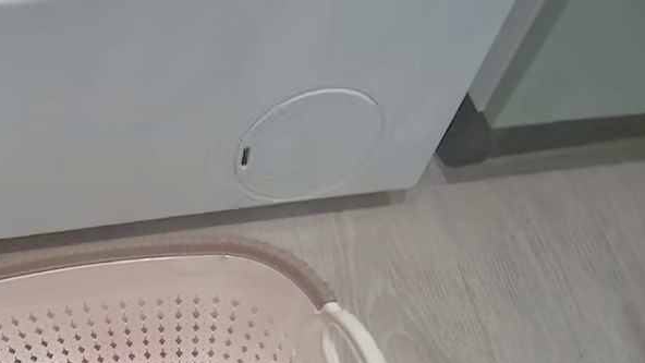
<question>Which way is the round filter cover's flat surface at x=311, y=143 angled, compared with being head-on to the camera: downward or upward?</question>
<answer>Down.</answer>
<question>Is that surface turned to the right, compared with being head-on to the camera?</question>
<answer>Yes.</answer>
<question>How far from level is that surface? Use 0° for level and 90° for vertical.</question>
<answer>87°.</answer>
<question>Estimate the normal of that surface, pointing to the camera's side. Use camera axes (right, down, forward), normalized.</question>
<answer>(0.24, 0.76, -0.60)</answer>
